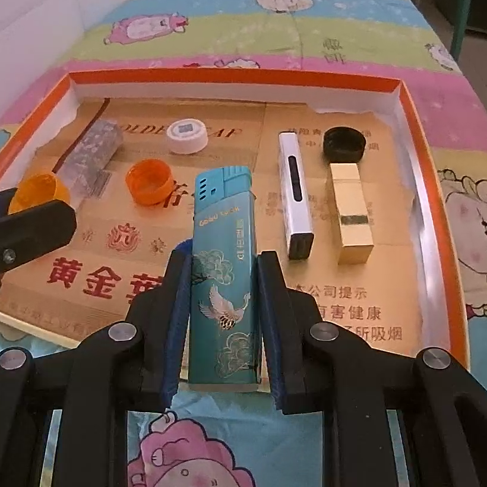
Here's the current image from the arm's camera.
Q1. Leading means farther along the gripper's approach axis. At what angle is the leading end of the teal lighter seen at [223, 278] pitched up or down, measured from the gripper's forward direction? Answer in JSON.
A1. {"direction": "up", "degrees": 39}

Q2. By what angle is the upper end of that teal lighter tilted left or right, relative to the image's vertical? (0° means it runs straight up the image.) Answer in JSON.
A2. {"direction": "none", "degrees": 0}

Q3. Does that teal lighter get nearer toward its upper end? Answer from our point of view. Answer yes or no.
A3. No

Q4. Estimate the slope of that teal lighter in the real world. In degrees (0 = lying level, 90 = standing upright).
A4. 10 degrees

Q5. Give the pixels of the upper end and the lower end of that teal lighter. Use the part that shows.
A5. [224, 166] and [222, 388]

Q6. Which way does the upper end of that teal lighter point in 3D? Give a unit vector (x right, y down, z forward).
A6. x=-0.02, y=-0.92, z=0.40

